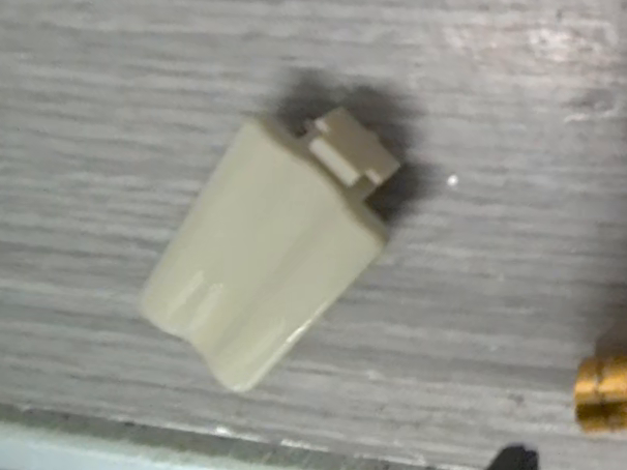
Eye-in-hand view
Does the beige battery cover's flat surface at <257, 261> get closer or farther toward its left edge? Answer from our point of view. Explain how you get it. Normal (right, down, forward): x=-0.61, y=0.58, z=-0.53
Result: Farther.
